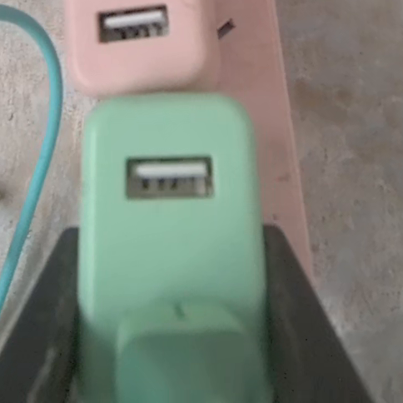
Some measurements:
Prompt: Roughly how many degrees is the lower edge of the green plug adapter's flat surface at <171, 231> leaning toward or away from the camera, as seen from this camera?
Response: Away by 5°

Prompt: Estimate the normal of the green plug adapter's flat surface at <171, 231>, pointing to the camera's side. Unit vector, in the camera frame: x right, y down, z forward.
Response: [0.03, 0.04, -1.00]

